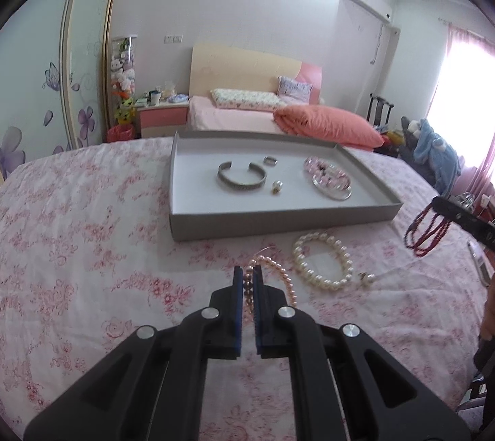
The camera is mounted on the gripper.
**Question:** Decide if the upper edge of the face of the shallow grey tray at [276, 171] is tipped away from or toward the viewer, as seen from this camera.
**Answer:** Away from the viewer

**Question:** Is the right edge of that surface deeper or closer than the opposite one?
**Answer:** Deeper

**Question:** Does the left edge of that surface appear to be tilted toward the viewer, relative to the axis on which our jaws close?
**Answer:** Yes

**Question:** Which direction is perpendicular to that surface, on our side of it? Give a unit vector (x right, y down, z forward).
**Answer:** [0.16, -0.69, -0.70]

